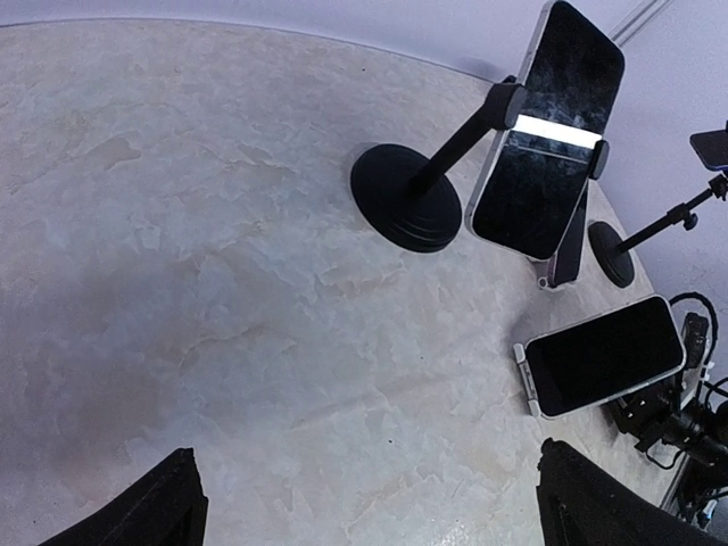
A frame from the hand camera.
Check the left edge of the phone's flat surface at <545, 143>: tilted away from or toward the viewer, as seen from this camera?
toward the viewer
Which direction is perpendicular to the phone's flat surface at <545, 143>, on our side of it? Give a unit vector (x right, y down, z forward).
x=0.26, y=0.39, z=-0.89
